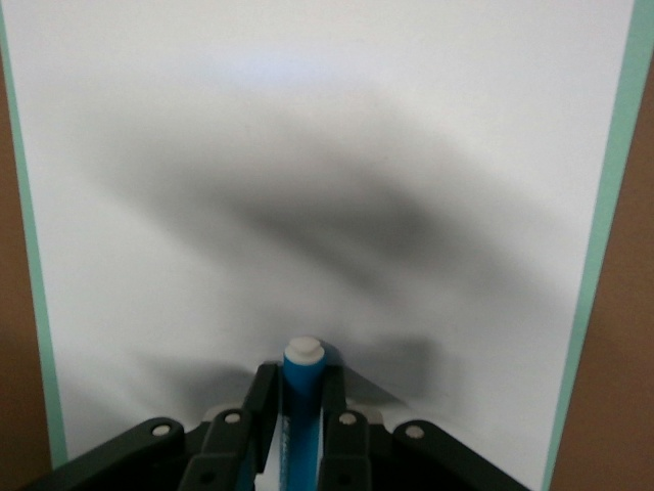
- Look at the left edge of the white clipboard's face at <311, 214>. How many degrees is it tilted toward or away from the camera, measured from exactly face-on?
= Away from the camera by 7 degrees.
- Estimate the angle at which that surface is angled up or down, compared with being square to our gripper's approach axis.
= Down by 6 degrees.
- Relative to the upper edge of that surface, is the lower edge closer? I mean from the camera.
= Nope.
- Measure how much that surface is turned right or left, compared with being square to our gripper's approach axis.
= Left by 5 degrees.
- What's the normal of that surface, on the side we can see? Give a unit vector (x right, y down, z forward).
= [-0.08, 0.22, -0.97]
